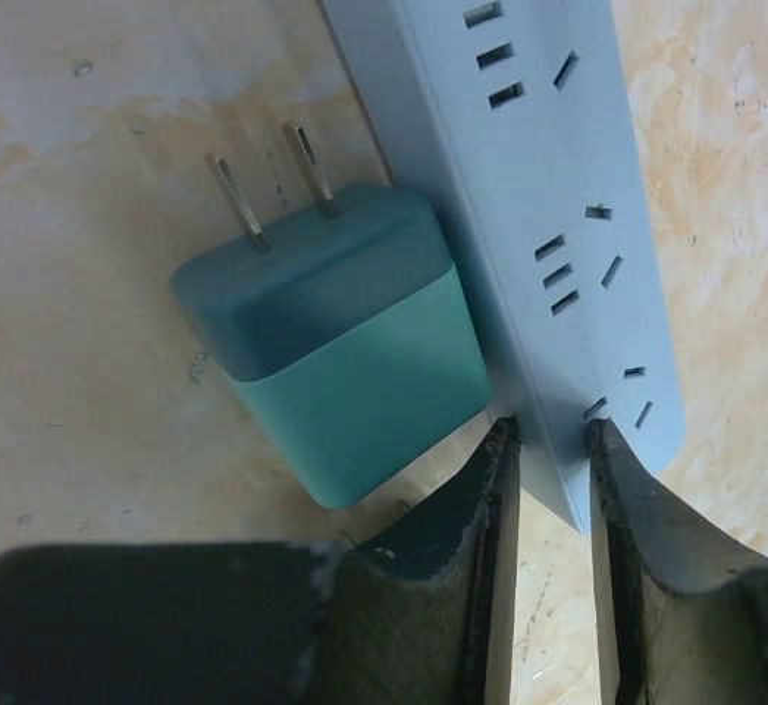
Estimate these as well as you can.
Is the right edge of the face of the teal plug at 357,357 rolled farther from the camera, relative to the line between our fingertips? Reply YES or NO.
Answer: YES
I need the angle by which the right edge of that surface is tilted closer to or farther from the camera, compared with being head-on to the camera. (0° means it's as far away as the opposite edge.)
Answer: 27 deg farther
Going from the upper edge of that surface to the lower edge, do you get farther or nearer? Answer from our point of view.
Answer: farther
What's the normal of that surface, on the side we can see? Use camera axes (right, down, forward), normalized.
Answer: [0.45, 0.32, -0.83]
